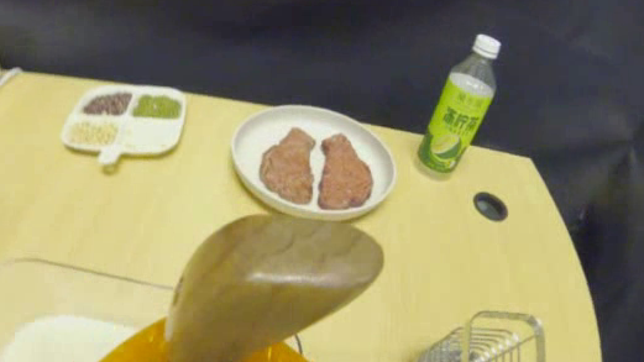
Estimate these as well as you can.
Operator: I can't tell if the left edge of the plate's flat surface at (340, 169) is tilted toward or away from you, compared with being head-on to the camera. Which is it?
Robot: Toward
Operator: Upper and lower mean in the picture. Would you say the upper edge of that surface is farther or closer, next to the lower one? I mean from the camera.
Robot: Farther
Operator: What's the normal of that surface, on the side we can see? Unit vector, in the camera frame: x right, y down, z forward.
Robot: [0.19, -0.70, -0.69]
